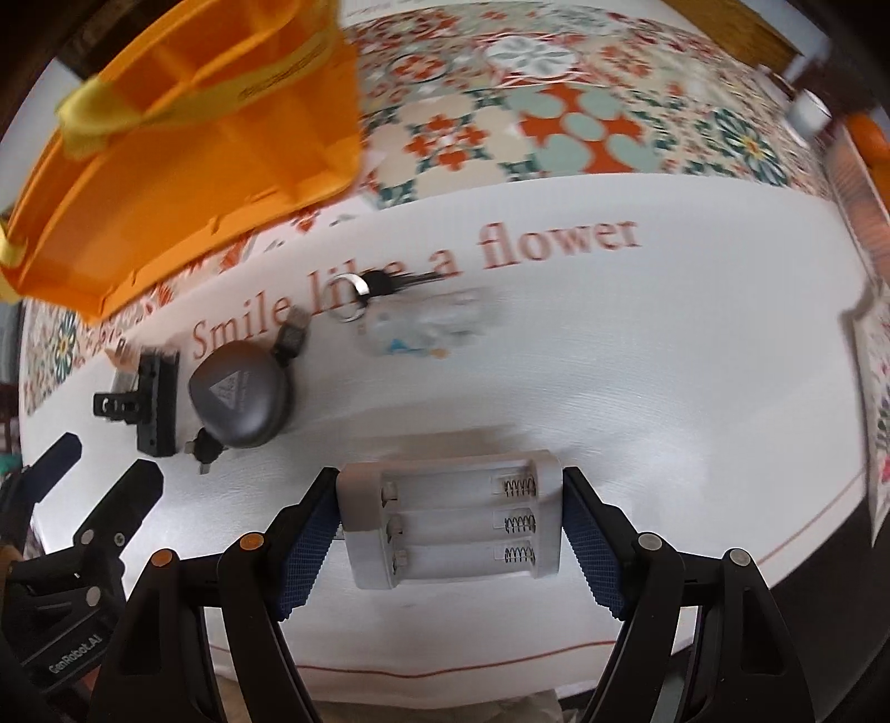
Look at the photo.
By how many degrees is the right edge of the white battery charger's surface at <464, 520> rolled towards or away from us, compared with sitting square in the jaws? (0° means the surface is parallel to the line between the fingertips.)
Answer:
towards by 2 deg
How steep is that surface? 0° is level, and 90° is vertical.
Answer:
2 deg
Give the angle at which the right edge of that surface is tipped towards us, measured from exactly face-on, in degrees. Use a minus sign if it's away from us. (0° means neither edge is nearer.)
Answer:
0
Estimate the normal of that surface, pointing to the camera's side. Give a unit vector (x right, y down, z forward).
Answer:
[-0.05, -0.13, -0.99]
